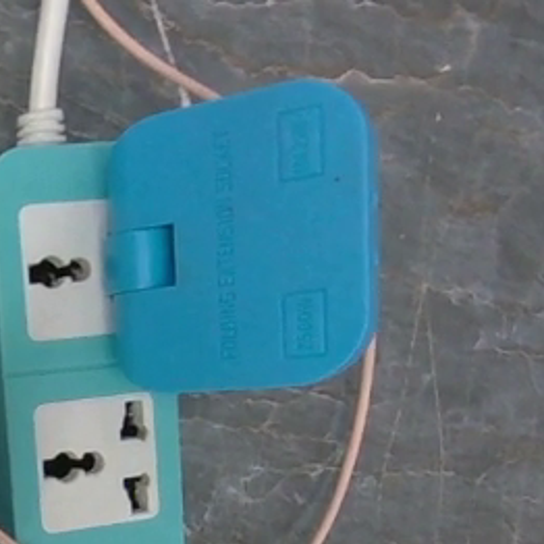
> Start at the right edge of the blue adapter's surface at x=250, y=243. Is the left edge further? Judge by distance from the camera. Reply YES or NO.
YES
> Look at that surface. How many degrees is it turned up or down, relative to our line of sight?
up by 4°
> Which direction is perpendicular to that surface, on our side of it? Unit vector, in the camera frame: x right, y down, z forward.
[-0.25, -0.04, -0.97]
